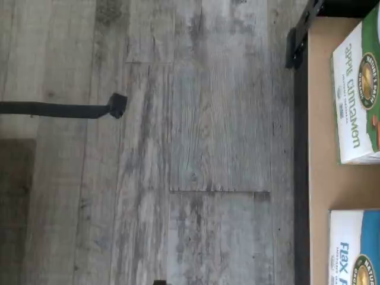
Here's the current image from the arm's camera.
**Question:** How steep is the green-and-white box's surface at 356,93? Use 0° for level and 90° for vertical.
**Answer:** 88°.

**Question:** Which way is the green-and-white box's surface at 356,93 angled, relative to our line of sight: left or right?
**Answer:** Left.

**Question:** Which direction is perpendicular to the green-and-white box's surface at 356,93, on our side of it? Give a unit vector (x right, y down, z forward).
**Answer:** [-1.00, 0.01, 0.02]

